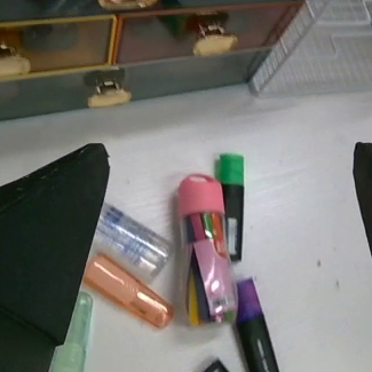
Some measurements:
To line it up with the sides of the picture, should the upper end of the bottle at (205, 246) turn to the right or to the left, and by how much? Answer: turn it 5 degrees right
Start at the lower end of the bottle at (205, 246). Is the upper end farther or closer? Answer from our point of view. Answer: farther
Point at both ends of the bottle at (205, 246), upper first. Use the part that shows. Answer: (199, 173) and (213, 326)
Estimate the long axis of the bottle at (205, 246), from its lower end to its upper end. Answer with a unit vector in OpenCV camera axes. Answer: [-0.08, -0.93, 0.35]
